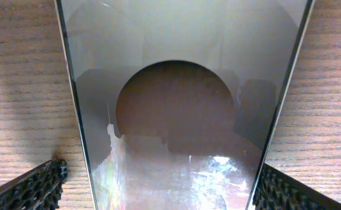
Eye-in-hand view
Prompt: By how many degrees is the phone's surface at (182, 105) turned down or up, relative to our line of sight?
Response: 24 deg down

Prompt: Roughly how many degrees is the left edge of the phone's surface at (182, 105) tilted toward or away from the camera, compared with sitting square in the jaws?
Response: 1 deg away from the camera

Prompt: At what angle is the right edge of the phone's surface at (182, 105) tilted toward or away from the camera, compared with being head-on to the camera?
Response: 5 deg away from the camera

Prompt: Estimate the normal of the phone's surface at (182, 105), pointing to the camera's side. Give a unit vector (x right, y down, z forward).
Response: (0.02, 0.40, -0.92)

